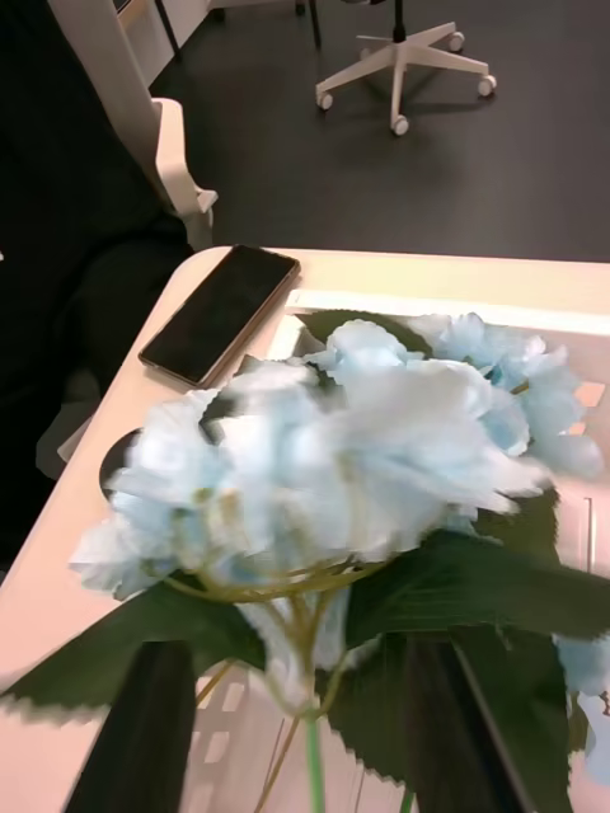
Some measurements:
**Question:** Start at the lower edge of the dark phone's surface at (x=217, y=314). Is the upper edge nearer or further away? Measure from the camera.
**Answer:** further away

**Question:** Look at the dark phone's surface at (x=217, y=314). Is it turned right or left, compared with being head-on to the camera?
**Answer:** left

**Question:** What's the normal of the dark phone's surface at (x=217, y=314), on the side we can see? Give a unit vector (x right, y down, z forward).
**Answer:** x=-0.21, y=-0.52, z=-0.83

